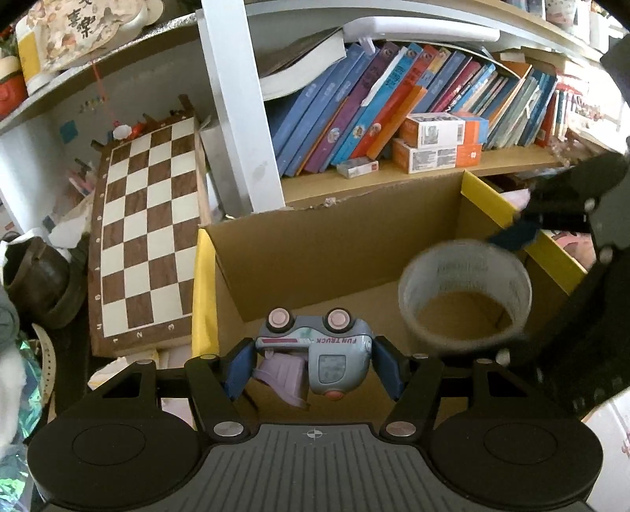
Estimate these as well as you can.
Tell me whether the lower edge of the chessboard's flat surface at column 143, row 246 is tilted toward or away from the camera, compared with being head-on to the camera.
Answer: toward the camera
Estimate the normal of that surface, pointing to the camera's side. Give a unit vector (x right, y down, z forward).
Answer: x=0.01, y=-0.36, z=-0.93
